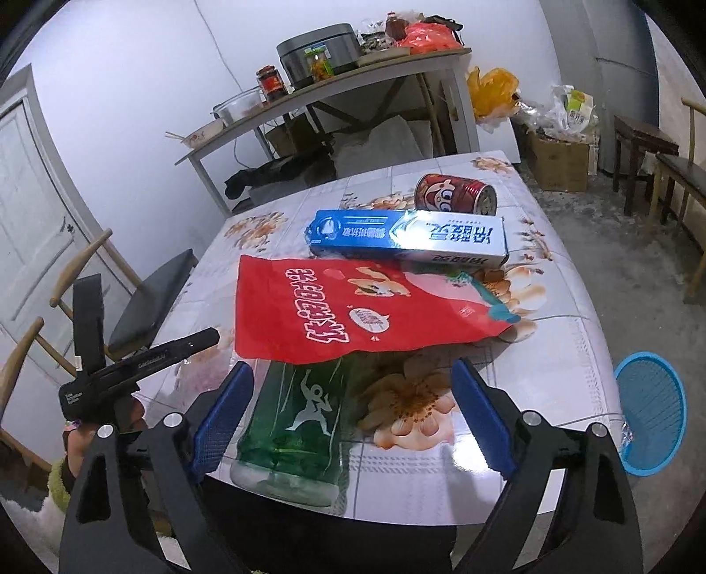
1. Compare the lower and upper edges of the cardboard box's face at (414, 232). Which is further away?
The upper edge
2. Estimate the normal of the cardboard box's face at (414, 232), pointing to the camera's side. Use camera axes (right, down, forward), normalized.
(-0.26, -0.37, -0.89)
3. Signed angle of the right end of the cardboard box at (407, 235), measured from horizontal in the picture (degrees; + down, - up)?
3
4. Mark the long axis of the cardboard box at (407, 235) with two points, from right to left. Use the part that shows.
(508, 243) and (305, 233)
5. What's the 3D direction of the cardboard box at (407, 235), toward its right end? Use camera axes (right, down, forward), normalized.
(0.95, 0.08, -0.30)
